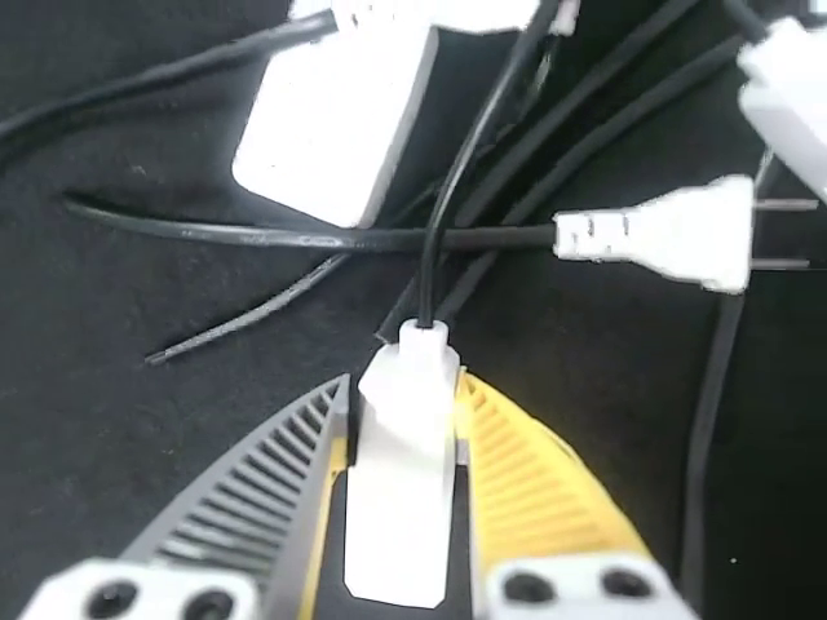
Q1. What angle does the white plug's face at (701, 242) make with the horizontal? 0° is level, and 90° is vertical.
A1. 14°

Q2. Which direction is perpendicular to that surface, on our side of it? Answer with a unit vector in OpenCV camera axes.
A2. x=-0.34, y=0.16, z=-0.93

